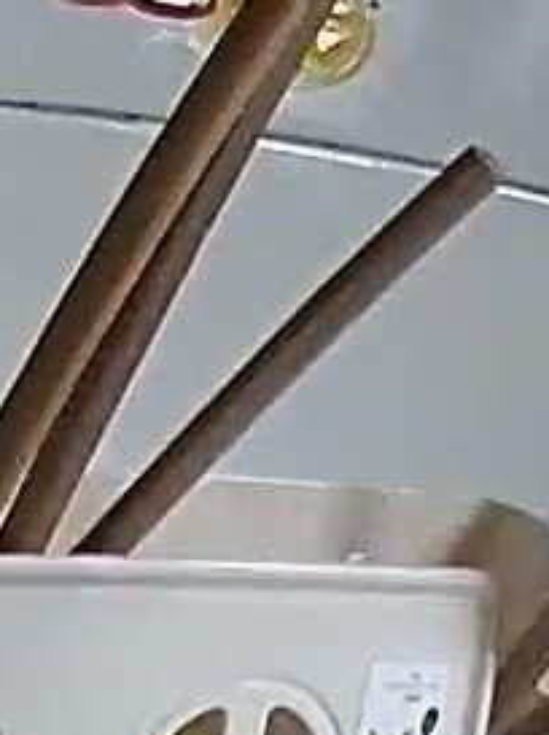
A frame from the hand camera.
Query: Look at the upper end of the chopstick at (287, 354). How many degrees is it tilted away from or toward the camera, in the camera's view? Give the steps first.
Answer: Ends: upper (492, 158); lower (90, 561)
Axis, lower to upper (right, down, forward): [0.67, -0.73, -0.14]
Result: toward by 7°
